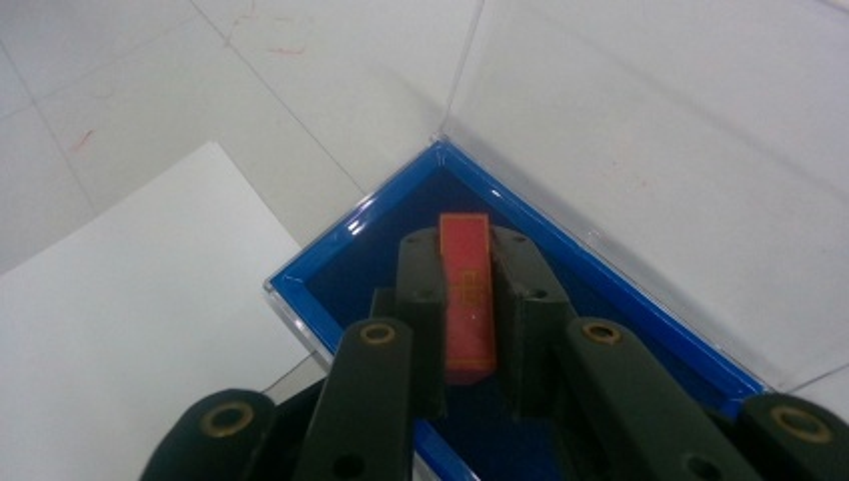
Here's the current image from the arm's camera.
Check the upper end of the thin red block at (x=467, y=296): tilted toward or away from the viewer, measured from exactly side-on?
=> away
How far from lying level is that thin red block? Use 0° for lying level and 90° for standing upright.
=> 1°
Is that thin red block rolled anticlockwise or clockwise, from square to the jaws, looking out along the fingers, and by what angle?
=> 0°
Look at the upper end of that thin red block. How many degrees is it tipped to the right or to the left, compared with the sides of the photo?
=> left by 2°
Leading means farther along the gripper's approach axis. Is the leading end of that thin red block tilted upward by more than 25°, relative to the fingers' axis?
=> yes
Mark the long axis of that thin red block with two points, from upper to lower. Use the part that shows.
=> (x=464, y=212) and (x=471, y=383)
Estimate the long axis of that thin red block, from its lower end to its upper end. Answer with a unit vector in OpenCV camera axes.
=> x=0.00, y=-0.91, z=0.41
